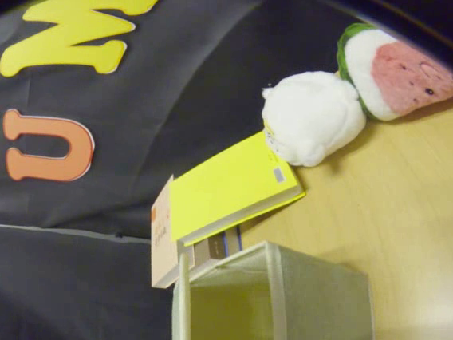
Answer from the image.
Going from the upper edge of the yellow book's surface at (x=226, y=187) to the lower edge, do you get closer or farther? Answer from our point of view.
closer
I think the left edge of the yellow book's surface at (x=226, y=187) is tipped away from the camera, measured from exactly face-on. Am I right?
yes
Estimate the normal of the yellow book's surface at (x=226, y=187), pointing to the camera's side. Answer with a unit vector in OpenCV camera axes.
[-0.56, -0.52, -0.65]
